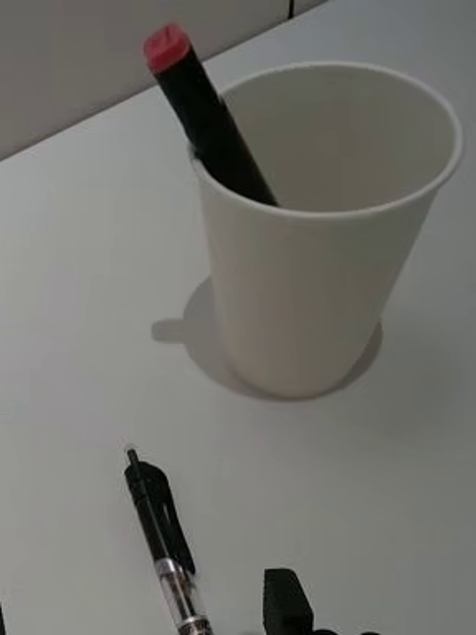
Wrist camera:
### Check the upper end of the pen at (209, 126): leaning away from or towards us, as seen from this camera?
towards us

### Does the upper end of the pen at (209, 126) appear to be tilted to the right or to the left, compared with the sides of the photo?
to the left

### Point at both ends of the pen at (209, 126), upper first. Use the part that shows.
(152, 34) and (262, 213)

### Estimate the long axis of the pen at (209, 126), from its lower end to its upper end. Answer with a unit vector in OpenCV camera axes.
[-0.41, -0.52, -0.75]

